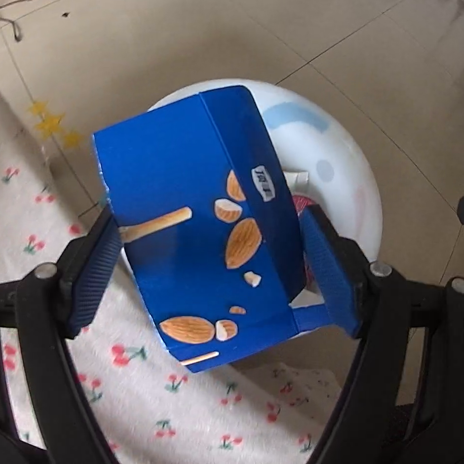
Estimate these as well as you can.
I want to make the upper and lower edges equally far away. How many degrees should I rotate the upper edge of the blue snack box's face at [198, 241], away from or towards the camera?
Turn it 7 deg away from the camera.
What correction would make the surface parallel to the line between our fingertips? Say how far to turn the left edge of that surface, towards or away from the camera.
Turn it 5 deg towards the camera.
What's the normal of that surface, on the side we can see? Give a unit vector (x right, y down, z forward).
[-0.01, 0.10, -1.00]
